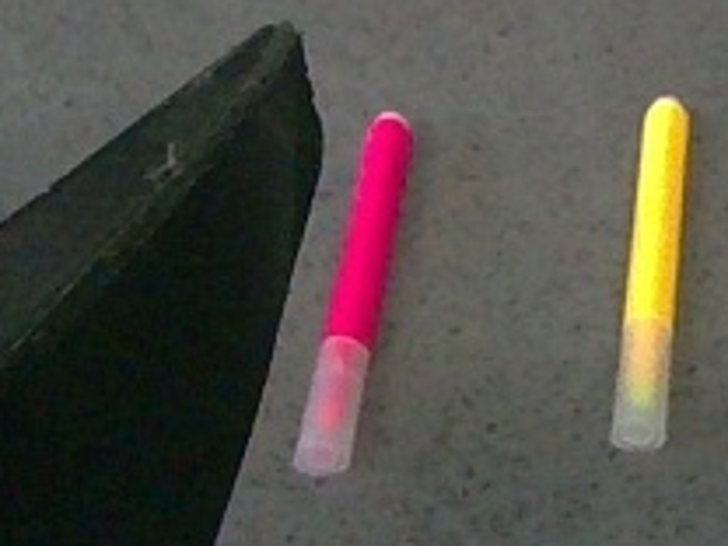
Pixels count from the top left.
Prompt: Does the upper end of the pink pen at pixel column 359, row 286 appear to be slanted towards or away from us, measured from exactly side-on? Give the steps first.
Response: Ends: upper column 397, row 113; lower column 318, row 475
Axis, lower to upper (right, down, forward): (0.14, -0.79, 0.60)
Result: away from us

